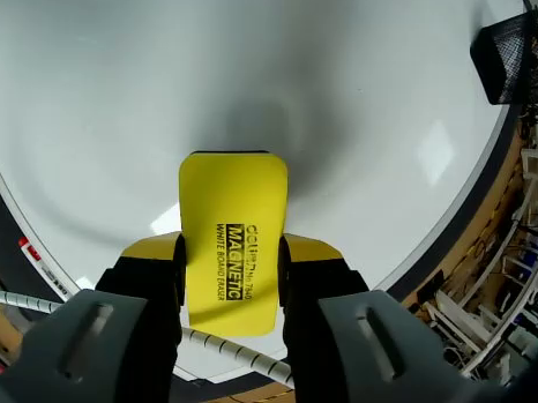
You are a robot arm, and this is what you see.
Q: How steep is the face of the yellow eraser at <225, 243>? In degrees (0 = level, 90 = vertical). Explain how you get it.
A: Normal (right, down, forward): [0.12, 0.26, -0.96]
Up: [0.15, 0.30, -0.94]
Result: 3°
